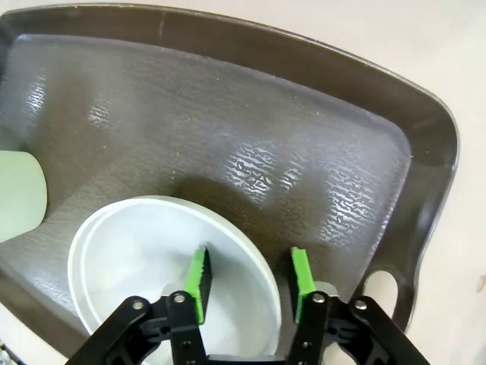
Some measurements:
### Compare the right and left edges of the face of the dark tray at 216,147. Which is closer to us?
Right.

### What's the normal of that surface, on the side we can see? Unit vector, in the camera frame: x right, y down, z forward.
(-0.14, 0.13, -0.98)

